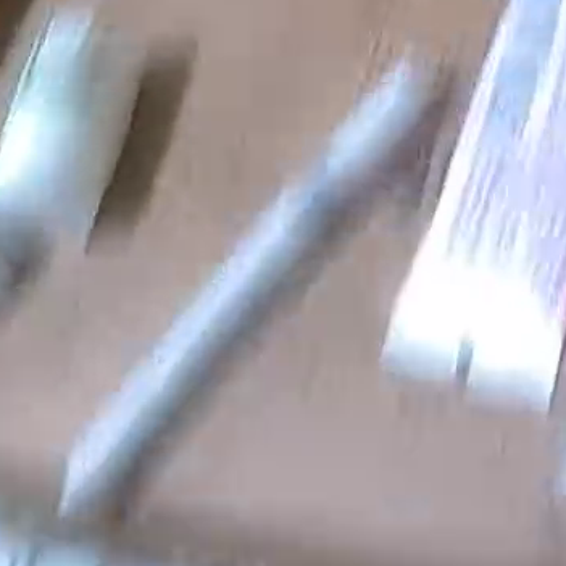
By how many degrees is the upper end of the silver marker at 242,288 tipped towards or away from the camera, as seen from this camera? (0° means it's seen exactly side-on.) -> Towards by 1 degree.
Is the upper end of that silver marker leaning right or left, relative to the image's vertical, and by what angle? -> Right by 40 degrees.
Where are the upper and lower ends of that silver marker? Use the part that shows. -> 428,69 and 61,512
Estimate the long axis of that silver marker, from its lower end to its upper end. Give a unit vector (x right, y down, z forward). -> x=0.64, y=-0.77, z=0.01
